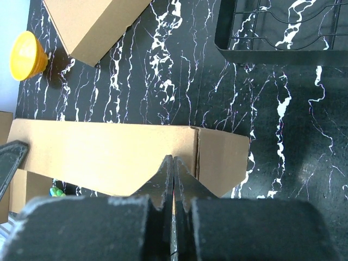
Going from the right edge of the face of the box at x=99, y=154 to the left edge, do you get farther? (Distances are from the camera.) yep
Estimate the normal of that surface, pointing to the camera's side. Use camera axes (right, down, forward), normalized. [-0.47, -0.07, -0.88]
